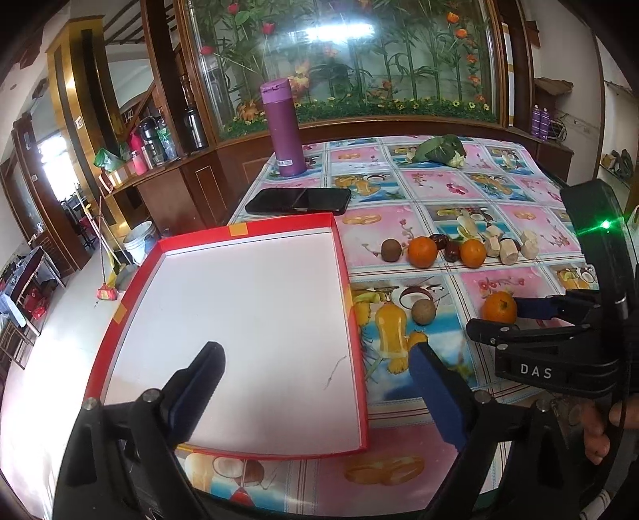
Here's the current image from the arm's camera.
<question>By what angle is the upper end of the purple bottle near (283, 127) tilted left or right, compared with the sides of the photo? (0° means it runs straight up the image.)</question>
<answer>left by 13°</answer>
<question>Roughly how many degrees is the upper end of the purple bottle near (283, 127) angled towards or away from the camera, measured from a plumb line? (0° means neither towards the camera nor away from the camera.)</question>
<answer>away from the camera by 1°</answer>
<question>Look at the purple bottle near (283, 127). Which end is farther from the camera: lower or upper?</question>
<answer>the lower end</answer>
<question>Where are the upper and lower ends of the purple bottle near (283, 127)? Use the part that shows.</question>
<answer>(272, 80) and (294, 175)</answer>
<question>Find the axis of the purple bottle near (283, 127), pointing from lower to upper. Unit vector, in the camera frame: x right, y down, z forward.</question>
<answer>[-0.15, -0.75, -0.64]</answer>
